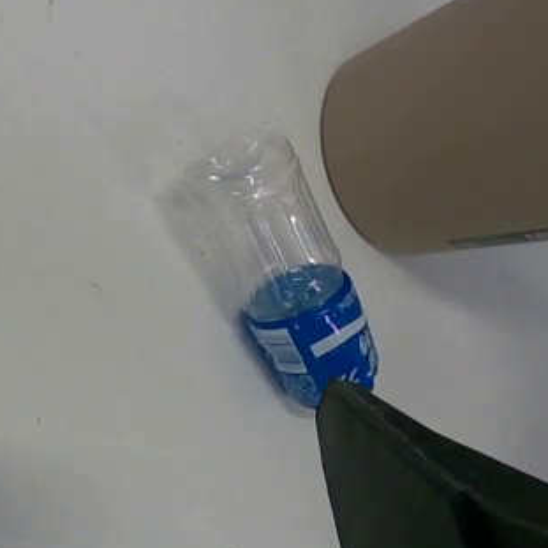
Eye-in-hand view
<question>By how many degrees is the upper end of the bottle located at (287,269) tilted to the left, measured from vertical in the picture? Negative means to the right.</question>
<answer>21</answer>
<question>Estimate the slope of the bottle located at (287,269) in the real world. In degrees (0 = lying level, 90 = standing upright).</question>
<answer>6 degrees</answer>
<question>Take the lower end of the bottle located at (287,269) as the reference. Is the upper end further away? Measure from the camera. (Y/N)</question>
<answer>N</answer>
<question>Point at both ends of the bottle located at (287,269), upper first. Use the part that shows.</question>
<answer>(236,138) and (338,399)</answer>
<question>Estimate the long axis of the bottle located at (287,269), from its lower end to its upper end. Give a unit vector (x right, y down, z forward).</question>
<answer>[-0.35, -0.88, -0.33]</answer>
